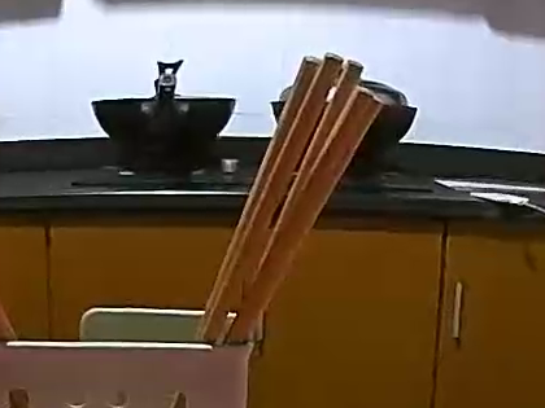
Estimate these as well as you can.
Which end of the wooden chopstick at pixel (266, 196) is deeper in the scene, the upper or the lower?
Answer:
Lower
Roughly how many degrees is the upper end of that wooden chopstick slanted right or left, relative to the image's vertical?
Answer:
Right by 23 degrees
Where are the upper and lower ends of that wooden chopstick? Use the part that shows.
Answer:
(327, 53) and (207, 341)
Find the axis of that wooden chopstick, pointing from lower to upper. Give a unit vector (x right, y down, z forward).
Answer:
x=0.36, y=-0.87, z=-0.34
